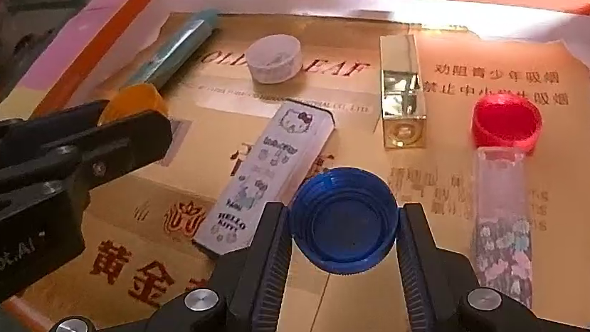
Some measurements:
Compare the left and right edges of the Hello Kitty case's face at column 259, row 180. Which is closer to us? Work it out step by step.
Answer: Normal (right, down, forward): [-0.23, -0.52, -0.82]
Result: right
